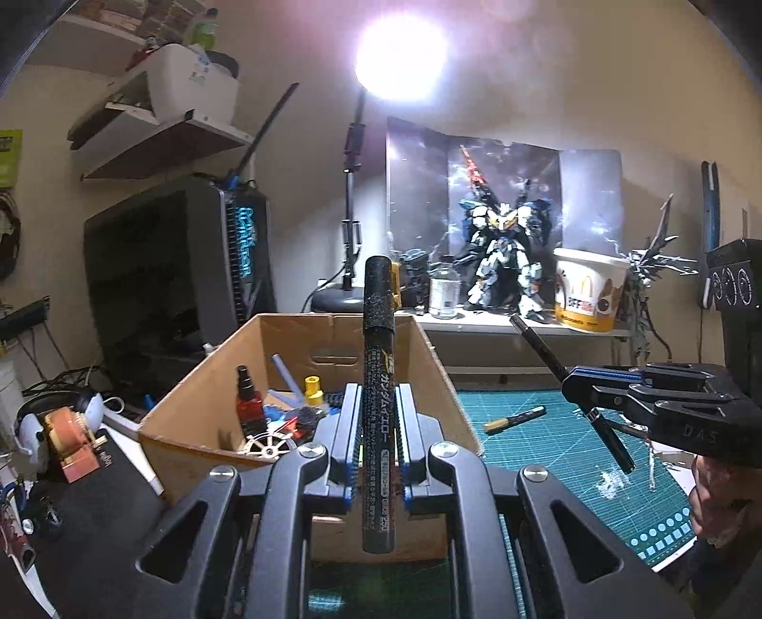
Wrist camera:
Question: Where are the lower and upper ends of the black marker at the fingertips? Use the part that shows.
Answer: (380, 553) and (377, 255)

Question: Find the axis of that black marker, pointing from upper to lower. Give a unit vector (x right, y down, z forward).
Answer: (0.01, 0.86, -0.51)

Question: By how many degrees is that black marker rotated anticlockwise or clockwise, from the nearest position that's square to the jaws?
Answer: Anticlockwise by 1°.

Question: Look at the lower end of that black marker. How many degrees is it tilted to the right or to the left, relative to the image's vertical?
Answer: To the right by 1°.

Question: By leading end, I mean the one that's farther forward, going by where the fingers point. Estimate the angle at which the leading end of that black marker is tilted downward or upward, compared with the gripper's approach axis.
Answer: Upward by 46°.

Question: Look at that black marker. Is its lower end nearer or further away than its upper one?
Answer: Nearer.

